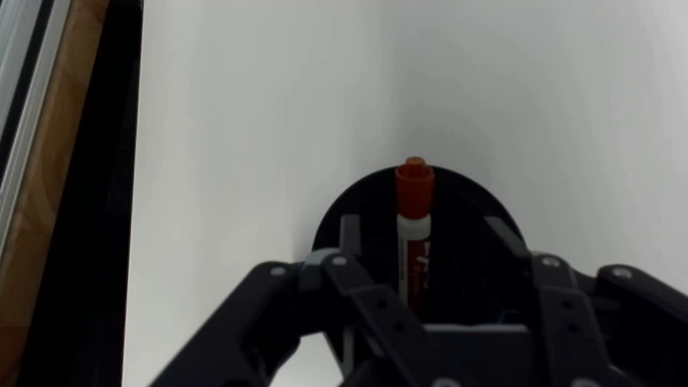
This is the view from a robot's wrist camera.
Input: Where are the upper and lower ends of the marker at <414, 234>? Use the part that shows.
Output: <414, 157> and <414, 315>
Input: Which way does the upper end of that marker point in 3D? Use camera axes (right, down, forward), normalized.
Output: (-0.08, -0.90, -0.44)
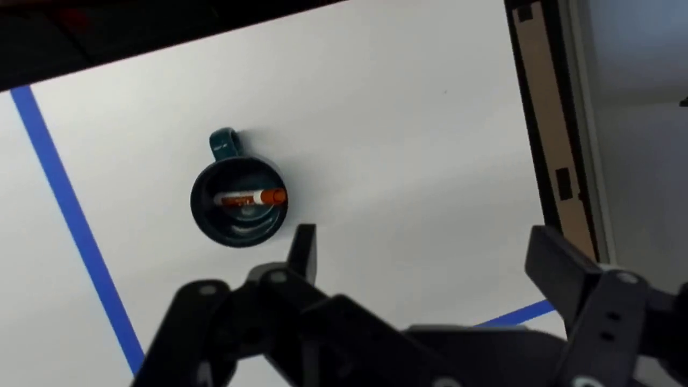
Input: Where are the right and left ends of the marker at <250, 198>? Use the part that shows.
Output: <286, 196> and <213, 200>
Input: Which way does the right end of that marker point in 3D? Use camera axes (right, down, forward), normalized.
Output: (0.76, -0.04, -0.64)
